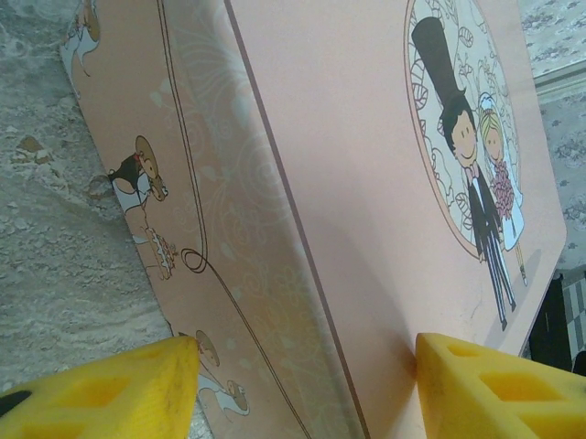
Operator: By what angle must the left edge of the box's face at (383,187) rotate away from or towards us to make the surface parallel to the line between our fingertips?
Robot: Turn it 44 degrees away from us.
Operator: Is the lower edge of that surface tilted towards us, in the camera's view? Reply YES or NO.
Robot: YES
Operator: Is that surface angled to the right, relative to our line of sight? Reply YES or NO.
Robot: YES
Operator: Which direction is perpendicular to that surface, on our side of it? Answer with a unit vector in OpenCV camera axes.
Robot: [0.68, -0.13, -0.72]
